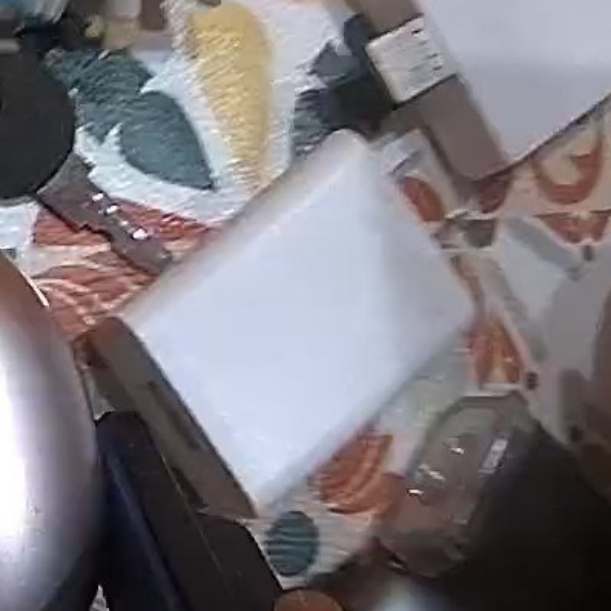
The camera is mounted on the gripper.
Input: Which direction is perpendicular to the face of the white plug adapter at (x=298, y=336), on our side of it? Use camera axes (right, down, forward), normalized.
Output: [0.44, -0.11, -0.89]
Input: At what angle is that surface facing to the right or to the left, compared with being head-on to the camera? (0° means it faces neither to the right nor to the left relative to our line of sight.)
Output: 26° right
